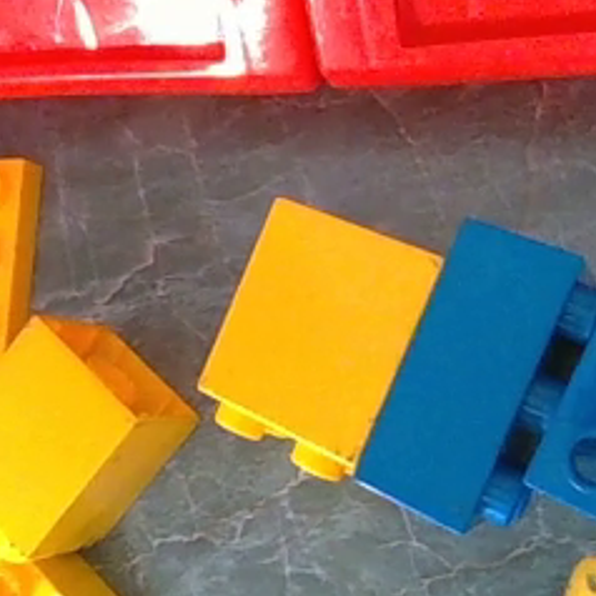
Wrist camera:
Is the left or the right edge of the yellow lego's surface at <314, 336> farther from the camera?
left
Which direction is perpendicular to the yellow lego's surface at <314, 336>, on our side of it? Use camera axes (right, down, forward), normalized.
(-0.30, -0.10, -0.95)
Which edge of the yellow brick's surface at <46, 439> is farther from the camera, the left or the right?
left
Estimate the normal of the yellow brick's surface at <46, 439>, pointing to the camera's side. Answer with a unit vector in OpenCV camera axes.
(-0.28, -0.10, -0.95)
